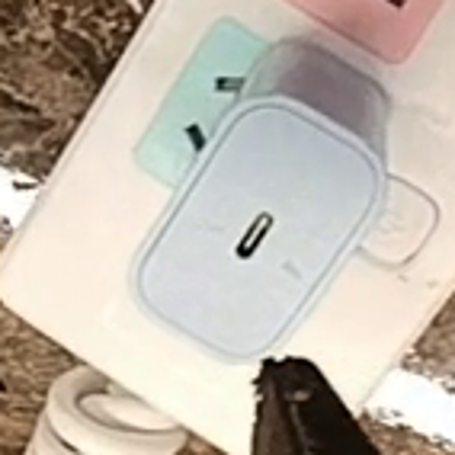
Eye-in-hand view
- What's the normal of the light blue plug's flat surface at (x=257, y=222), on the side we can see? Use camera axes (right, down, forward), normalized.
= (-0.14, 0.34, -0.93)
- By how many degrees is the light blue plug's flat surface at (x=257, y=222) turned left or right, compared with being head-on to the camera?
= Left by 7 degrees.
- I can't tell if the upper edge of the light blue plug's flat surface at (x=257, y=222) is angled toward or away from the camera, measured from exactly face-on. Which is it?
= Toward the camera.
